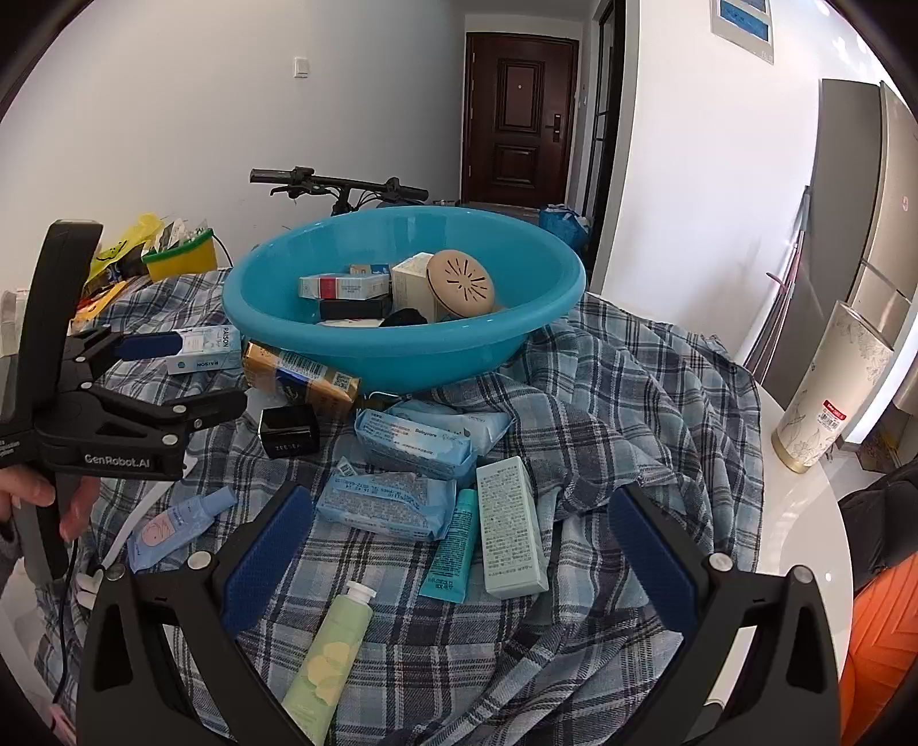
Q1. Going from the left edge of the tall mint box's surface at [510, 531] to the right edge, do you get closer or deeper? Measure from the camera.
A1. Closer.

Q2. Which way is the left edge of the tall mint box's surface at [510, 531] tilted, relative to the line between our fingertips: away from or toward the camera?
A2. Away.

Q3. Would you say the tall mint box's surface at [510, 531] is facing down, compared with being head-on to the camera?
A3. No.

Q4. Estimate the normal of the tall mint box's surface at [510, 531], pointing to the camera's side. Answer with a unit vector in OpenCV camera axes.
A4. [-0.41, -0.69, -0.59]

